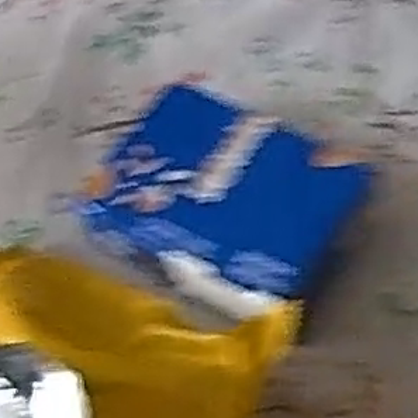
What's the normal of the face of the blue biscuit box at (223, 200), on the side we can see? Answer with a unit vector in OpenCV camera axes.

x=-0.25, y=-0.59, z=-0.77

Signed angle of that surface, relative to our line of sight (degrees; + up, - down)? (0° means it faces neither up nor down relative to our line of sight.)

38

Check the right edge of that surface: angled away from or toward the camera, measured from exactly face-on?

toward the camera

